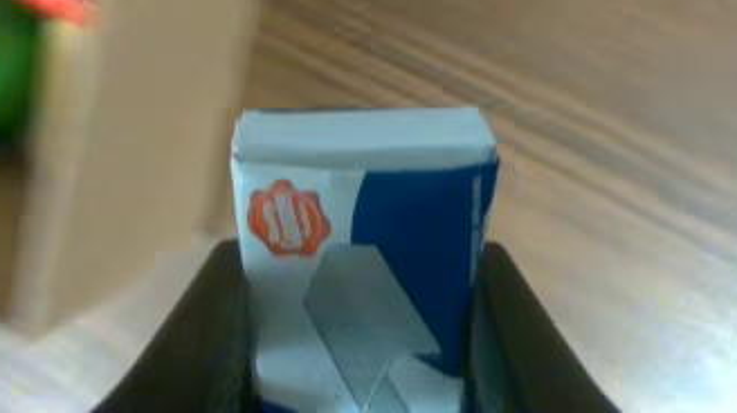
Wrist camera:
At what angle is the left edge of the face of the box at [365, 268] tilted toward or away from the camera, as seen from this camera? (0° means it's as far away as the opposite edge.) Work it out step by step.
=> Normal (right, down, forward): (-0.05, 0.44, -0.89)
Result: away by 4 degrees
